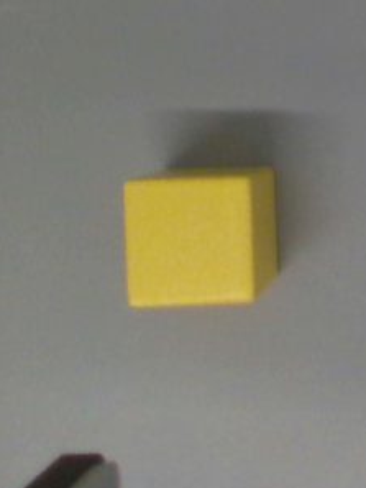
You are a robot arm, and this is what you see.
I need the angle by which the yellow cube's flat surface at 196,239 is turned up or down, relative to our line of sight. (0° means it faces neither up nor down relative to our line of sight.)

down by 7 degrees

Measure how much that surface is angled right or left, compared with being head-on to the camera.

left by 13 degrees

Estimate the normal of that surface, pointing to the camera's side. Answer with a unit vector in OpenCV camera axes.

[-0.23, 0.13, -0.97]

